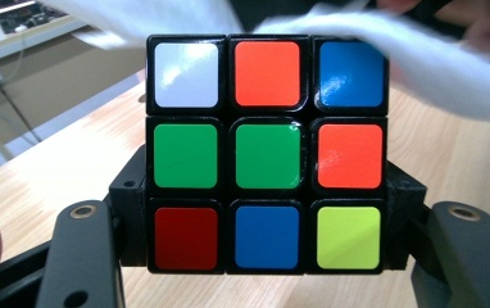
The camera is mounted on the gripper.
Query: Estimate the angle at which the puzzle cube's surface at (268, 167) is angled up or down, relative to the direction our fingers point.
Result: Up by 12°
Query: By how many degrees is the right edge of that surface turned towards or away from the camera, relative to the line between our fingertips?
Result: Towards by 3°
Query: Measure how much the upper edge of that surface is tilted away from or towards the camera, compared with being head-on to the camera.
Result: Towards by 8°
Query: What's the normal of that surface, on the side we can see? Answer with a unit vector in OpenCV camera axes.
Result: (0.03, 0.09, -1.00)
